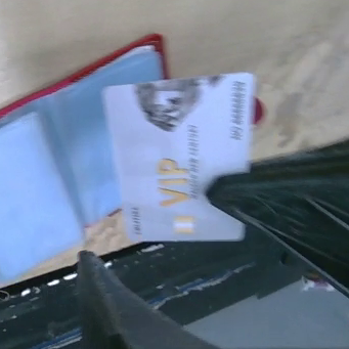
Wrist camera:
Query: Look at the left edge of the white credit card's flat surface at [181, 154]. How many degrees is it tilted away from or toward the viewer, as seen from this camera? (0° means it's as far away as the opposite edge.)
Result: 1 deg away from the viewer
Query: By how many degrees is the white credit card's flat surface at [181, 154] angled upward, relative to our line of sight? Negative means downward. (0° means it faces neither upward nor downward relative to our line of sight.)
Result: -35
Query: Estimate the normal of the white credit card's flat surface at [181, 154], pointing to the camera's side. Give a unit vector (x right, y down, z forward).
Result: (-0.03, 0.61, -0.79)
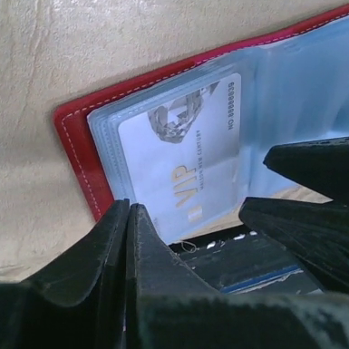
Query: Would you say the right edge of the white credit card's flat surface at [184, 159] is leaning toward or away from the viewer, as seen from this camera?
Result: away from the viewer
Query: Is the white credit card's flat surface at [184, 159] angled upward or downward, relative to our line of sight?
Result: downward
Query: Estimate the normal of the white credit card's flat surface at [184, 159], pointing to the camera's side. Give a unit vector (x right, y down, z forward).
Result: (0.45, 0.63, -0.64)
